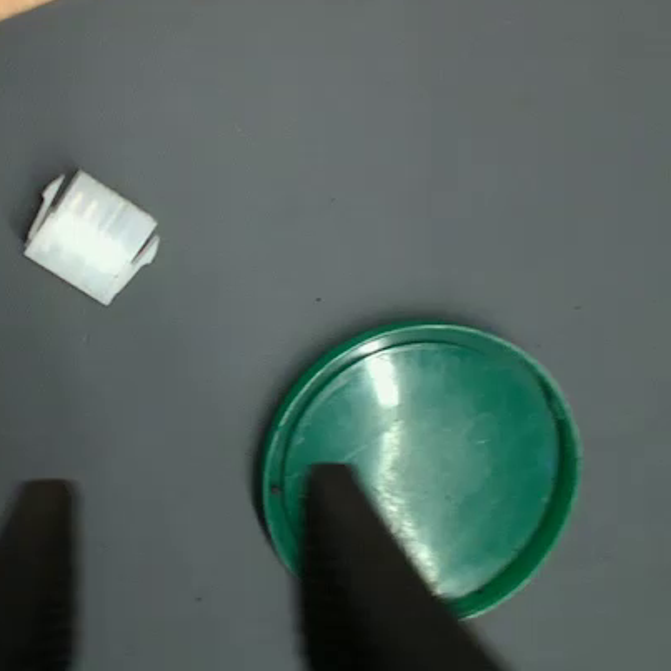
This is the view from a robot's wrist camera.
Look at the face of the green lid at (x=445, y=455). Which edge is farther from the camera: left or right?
right
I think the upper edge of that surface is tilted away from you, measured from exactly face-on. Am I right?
no
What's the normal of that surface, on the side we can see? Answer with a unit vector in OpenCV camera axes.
[0.29, 0.27, -0.92]
